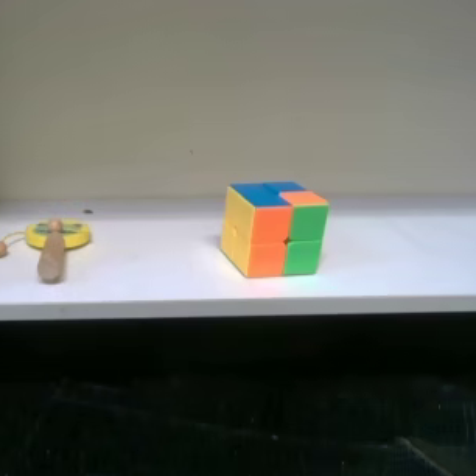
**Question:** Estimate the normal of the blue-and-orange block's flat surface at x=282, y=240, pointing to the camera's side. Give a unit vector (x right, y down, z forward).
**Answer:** (0.33, 0.41, -0.85)

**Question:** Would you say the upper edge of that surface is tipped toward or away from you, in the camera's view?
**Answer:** toward

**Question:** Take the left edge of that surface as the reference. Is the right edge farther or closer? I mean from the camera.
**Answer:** farther

